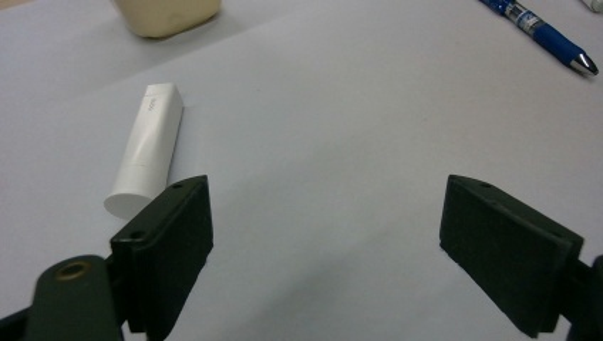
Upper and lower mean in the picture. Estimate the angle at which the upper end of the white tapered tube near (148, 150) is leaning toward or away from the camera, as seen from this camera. 41° away from the camera
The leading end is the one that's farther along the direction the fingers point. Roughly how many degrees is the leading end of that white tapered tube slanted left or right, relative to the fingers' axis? 6° left
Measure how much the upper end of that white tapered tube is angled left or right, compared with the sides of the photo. 17° right
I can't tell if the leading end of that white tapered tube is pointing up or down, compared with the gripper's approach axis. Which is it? Up
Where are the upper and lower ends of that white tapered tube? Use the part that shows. (169, 83) and (128, 219)
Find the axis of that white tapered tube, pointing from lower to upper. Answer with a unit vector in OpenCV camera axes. [-0.08, -0.78, 0.62]
